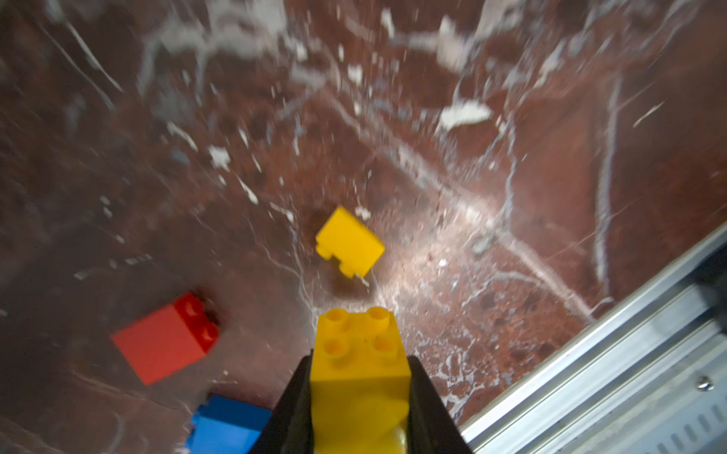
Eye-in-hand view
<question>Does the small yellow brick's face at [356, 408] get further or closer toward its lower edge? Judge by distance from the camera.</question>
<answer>Further.</answer>
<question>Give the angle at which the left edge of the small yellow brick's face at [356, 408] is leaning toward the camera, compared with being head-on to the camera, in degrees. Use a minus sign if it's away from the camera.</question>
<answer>1</answer>
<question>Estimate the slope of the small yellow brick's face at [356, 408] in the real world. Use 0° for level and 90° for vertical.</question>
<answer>5 deg.</answer>
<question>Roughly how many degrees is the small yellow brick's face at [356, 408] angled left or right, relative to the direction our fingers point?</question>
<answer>Right by 1 deg.</answer>
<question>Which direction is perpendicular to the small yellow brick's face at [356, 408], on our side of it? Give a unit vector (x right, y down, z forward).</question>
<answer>(0.04, 0.10, -0.99)</answer>
